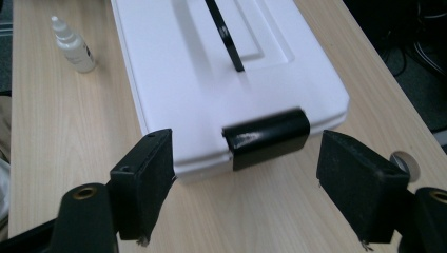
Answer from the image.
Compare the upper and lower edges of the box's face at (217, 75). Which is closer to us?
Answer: The lower edge.
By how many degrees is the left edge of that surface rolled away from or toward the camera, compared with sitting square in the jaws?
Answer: 8° toward the camera.
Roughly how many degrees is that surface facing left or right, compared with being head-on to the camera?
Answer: 9° right.
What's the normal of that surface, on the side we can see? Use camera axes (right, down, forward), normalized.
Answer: (0.15, -0.39, -0.91)
